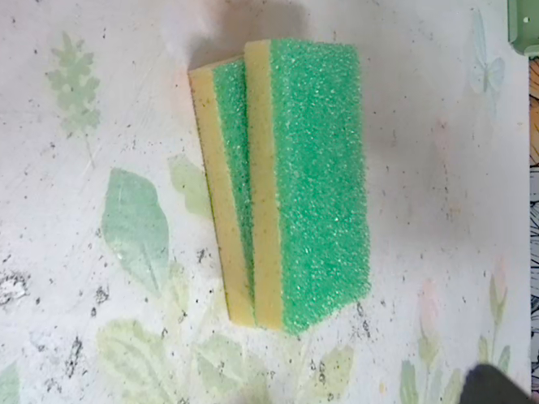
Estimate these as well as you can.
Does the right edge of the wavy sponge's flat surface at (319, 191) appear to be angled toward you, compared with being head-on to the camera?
Nope.
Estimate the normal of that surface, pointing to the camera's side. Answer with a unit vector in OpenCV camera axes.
(0.79, 0.06, -0.60)
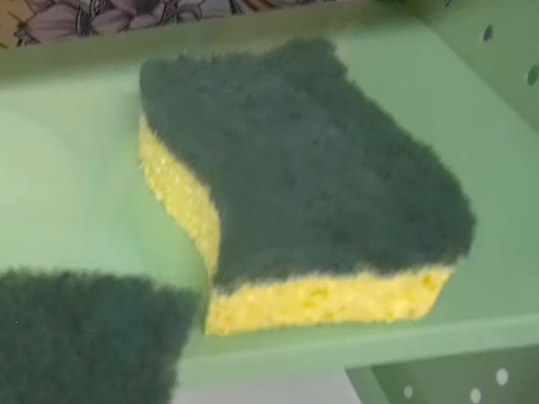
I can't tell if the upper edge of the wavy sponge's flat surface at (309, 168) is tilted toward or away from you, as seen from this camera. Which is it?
Away.
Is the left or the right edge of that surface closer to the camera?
Left.
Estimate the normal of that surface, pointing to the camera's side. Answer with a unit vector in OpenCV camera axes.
(0.21, -0.79, -0.57)
